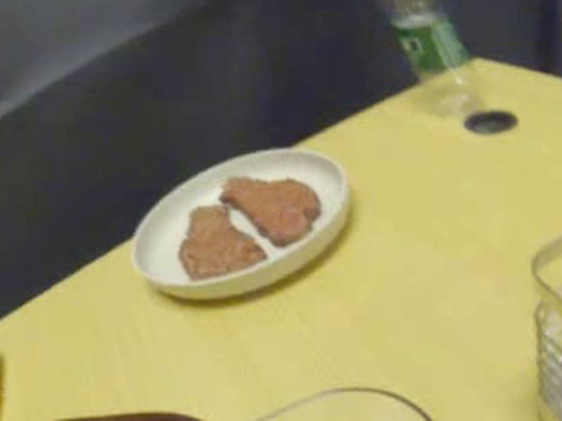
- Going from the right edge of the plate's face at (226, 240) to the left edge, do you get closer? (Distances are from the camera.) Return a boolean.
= False
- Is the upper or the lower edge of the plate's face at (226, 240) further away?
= Upper.
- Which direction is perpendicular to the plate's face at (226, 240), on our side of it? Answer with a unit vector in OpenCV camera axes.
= (-0.34, -0.78, -0.52)
